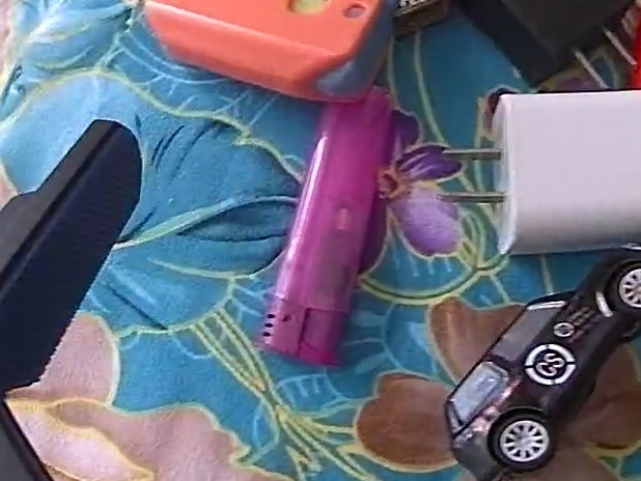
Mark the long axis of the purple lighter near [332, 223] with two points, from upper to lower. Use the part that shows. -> [370, 85] and [294, 358]
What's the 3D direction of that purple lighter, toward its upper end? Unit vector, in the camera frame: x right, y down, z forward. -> x=0.26, y=-0.94, z=0.23
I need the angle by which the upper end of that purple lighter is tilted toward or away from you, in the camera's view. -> away by 16 degrees
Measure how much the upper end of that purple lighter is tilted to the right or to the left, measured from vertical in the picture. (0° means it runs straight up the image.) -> right by 16 degrees
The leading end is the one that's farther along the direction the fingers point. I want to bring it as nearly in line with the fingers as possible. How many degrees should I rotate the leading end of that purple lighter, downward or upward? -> turn it down by 32 degrees
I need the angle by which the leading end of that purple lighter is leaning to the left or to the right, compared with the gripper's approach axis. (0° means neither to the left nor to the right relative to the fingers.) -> right by 14 degrees
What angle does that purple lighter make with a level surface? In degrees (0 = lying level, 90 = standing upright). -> 6 degrees
